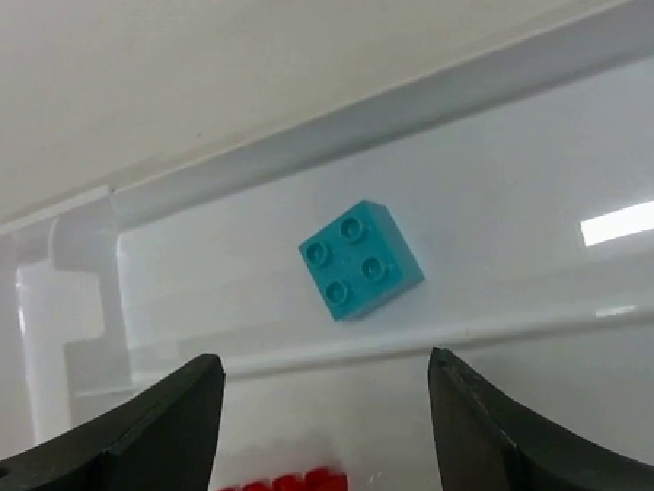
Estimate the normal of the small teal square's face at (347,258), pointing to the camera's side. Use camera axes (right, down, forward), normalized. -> [-0.50, -0.05, -0.86]
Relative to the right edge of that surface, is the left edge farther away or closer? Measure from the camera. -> farther away
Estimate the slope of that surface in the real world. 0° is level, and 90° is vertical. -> 1 deg
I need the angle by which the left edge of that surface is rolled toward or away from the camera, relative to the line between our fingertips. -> 28 deg away
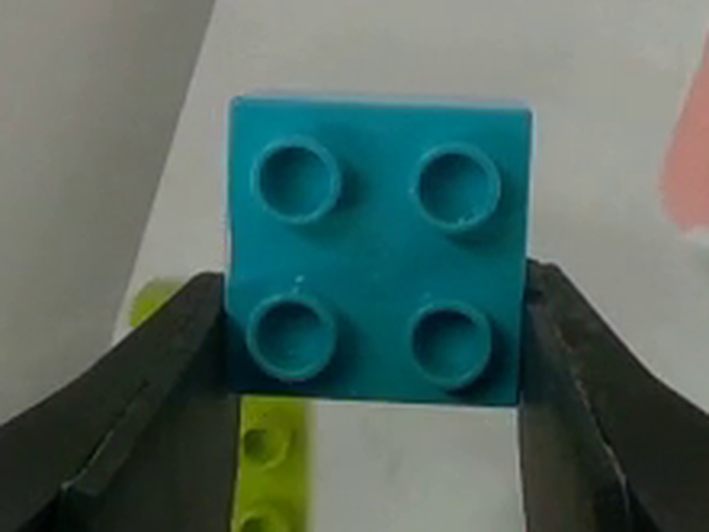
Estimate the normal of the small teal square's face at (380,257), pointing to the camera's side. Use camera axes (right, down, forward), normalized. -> [-0.03, 0.10, -0.99]
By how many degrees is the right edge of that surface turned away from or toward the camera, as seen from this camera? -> 1 deg toward
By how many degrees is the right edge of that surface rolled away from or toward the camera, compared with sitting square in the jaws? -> 2 deg away
